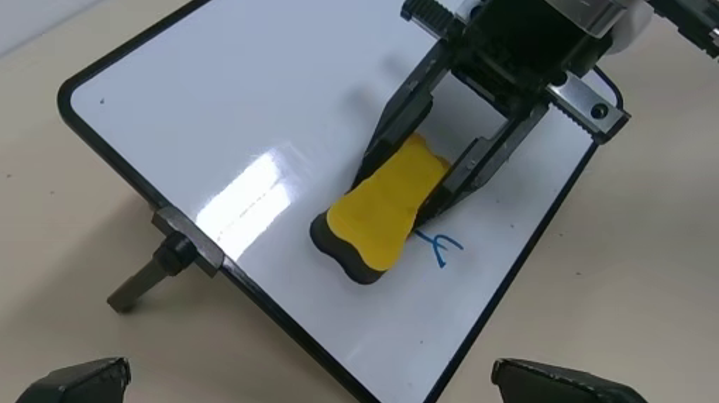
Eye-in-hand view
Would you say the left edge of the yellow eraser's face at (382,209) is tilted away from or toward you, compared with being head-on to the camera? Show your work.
Normal (right, down, forward): (0.36, -0.42, -0.83)
Result: Toward me.
